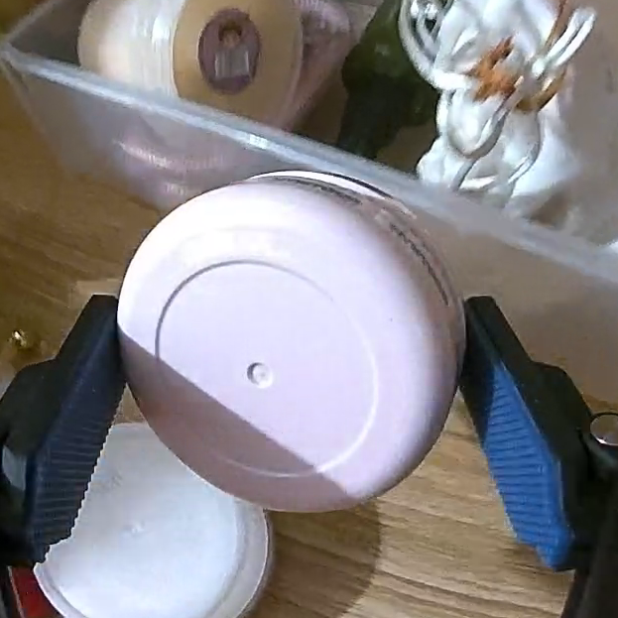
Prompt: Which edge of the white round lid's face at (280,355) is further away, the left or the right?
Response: left

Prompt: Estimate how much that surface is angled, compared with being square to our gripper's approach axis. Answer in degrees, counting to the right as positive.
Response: -23

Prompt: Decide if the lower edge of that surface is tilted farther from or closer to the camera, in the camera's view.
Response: farther

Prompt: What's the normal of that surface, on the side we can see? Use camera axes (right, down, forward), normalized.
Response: x=-0.36, y=0.29, z=-0.89

